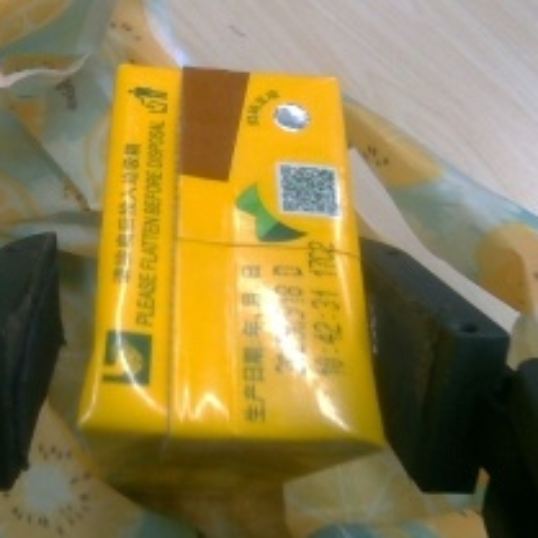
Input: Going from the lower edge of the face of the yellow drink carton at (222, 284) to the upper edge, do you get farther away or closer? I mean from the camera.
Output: farther away
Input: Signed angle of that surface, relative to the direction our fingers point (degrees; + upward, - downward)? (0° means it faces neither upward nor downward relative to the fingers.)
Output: 40
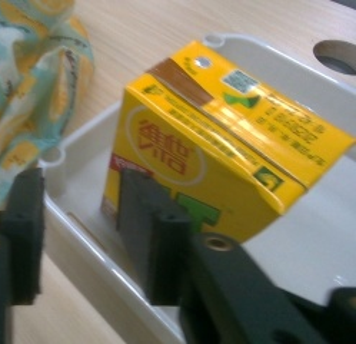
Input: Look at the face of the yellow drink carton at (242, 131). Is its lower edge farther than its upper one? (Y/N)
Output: N
